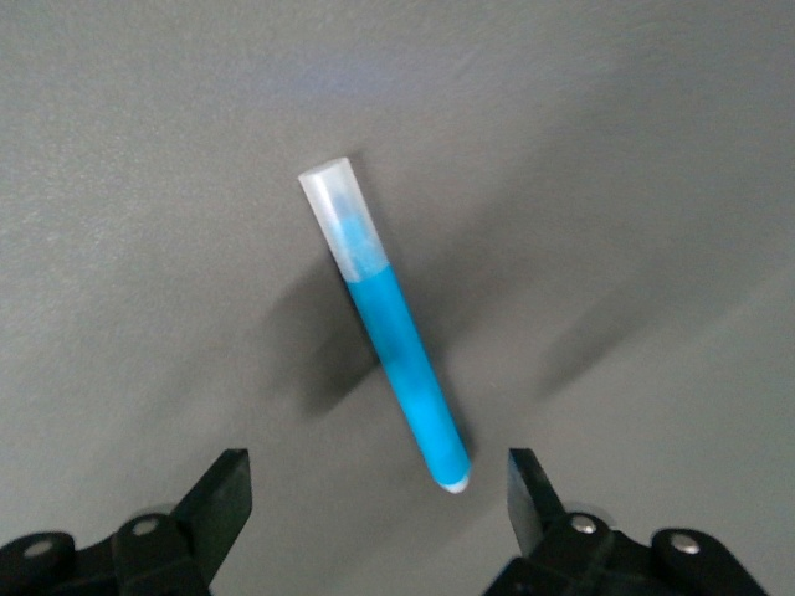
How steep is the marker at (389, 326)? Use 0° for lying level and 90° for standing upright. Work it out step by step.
Ends: upper (322, 165); lower (459, 492)
Axis, lower to upper (right, down, forward): x=-0.34, y=-0.86, z=-0.38
Up: x=0.13, y=0.39, z=-0.91
Result: 2 deg
